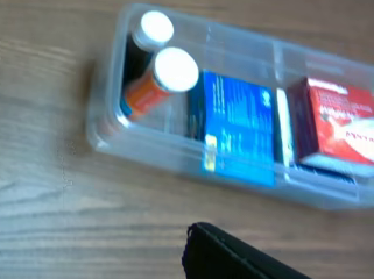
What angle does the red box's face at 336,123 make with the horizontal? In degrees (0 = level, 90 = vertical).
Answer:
2°.
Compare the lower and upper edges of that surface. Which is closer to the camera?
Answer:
Lower.
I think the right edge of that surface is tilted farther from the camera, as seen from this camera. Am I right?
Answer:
Yep.
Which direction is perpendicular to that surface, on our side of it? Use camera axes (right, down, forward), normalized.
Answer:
x=0.52, y=-0.30, z=-0.80
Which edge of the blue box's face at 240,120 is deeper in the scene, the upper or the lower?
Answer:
Upper.
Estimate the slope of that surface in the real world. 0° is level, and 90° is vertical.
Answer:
1°.
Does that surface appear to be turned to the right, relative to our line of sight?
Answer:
Yep.
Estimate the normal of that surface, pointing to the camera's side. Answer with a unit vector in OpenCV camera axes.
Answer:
x=0.53, y=-0.29, z=-0.80
